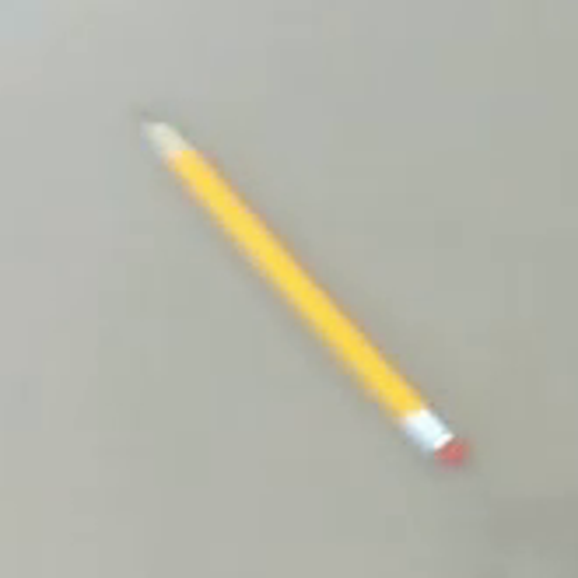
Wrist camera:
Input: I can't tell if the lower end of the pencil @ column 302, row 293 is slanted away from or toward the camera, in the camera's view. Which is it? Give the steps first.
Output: Ends: lower column 459, row 461; upper column 149, row 120
Axis, upper to lower (right, down, forward): (0.63, 0.69, -0.36)
Result: Toward the camera
